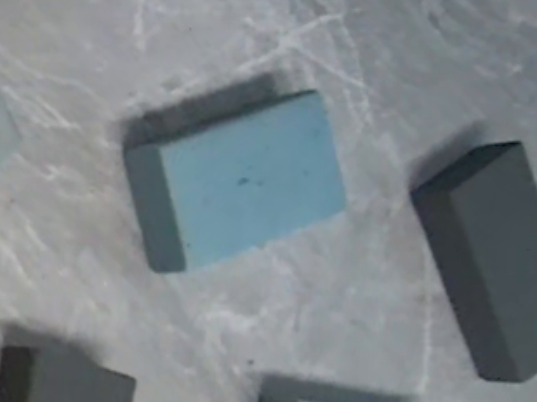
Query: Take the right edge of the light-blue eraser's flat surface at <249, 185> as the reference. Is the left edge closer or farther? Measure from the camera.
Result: Closer.
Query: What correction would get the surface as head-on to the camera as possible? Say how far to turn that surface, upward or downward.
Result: Turn it down by 6°.
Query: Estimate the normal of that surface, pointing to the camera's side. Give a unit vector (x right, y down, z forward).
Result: (0.75, -0.06, -0.65)
